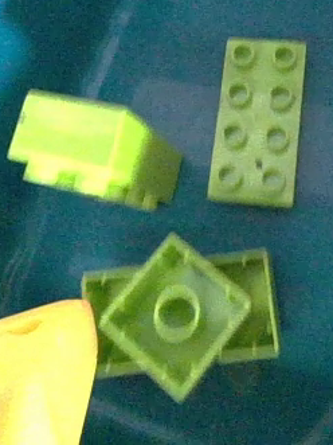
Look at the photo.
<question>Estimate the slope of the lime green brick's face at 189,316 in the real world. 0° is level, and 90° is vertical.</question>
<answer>5°</answer>
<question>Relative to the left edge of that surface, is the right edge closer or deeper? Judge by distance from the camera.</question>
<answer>closer</answer>
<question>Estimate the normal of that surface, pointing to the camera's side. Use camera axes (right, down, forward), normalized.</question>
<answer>x=-0.27, y=-0.18, z=-0.94</answer>
